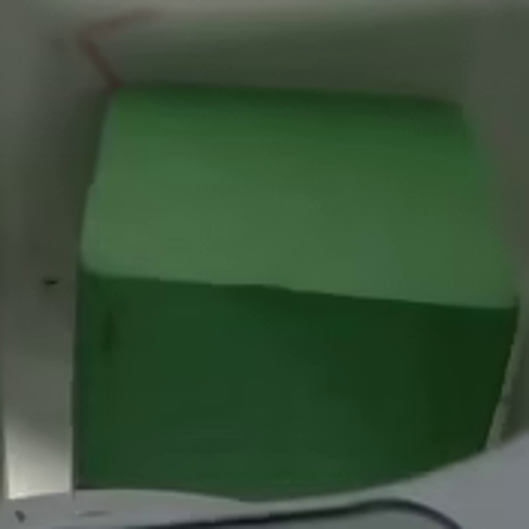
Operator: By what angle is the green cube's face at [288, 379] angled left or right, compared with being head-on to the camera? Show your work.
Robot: Normal (right, down, forward): x=-0.01, y=0.49, z=-0.87
Result: 0°
